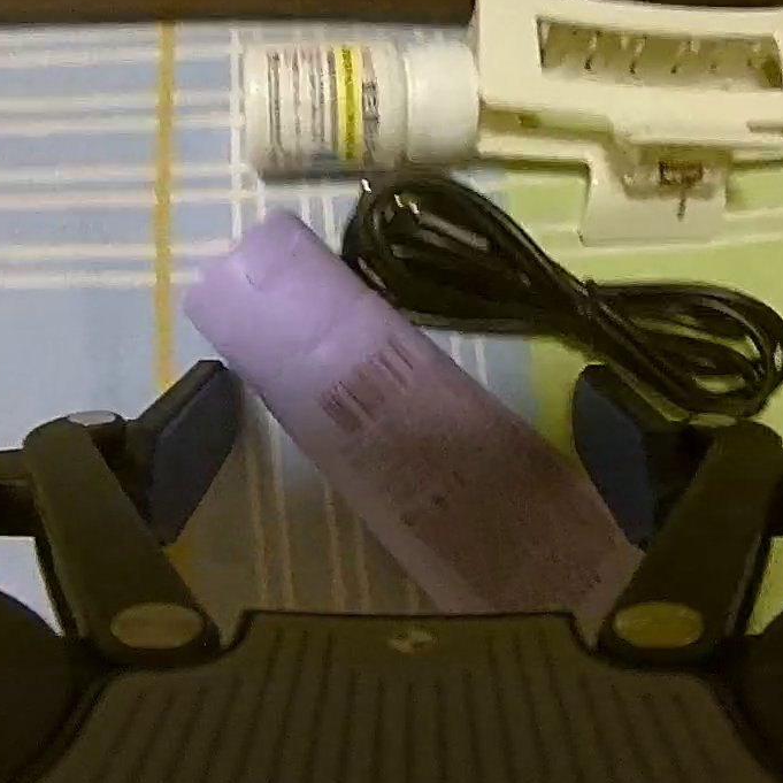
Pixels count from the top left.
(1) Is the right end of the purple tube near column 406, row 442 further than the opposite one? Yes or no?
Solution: yes
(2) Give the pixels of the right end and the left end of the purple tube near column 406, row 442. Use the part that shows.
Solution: column 595, row 620 and column 223, row 253
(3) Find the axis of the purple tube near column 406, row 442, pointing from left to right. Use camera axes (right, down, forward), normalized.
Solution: (0.70, 0.71, 0.08)
